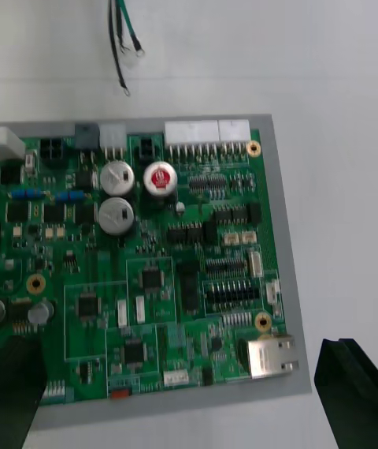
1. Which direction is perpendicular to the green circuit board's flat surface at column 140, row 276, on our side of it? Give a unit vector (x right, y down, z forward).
[0.08, -0.09, -0.99]
